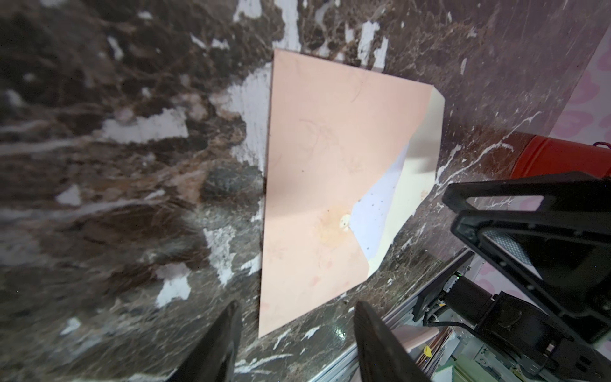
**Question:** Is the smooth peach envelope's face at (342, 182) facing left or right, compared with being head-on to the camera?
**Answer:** Right

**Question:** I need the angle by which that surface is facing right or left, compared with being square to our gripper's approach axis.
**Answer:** Right by 32 deg

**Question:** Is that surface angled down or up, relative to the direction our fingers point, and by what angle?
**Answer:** Down by 2 deg

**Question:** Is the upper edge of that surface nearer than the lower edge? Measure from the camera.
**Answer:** Yes

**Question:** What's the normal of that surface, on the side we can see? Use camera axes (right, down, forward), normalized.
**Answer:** (0.57, 0.41, -0.72)

